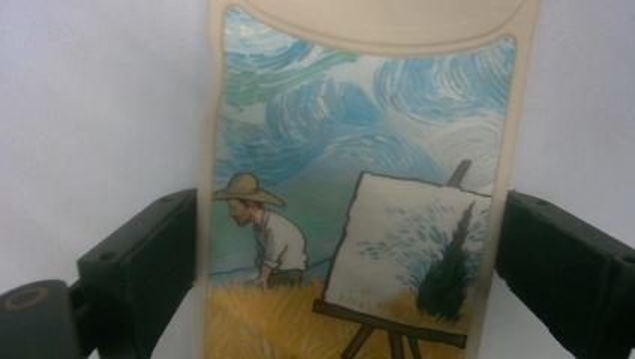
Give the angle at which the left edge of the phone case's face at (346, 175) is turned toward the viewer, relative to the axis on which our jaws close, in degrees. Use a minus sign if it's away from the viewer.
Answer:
0
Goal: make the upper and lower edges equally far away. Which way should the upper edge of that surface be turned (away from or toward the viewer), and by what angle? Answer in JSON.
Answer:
{"turn": "away", "degrees": 6}
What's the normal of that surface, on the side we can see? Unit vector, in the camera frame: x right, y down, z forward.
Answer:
(0.01, 0.11, -0.99)
